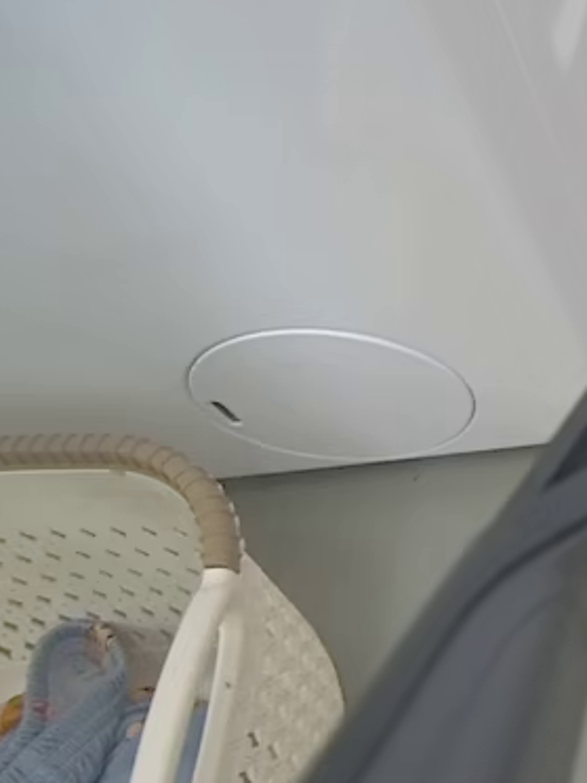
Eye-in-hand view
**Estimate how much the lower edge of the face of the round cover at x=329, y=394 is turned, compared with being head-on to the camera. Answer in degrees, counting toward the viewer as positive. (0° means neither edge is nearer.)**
-60

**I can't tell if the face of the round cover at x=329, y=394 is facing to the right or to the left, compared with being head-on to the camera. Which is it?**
left

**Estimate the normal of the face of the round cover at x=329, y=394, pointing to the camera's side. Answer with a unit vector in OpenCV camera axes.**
x=-0.19, y=0.85, z=-0.48

